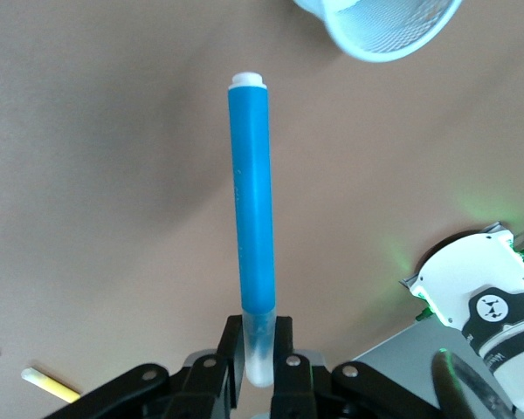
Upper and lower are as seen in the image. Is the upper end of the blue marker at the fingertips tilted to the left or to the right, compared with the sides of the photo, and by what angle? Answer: 3° left
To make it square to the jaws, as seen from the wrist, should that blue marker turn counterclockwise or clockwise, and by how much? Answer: Turn it 1° CW
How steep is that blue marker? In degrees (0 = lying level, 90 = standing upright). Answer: 29°
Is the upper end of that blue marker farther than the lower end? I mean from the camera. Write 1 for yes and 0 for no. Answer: 0
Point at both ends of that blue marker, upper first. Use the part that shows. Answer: (246, 72) and (263, 386)
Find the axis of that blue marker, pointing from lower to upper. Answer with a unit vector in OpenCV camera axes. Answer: x=-0.05, y=-0.97, z=-0.24
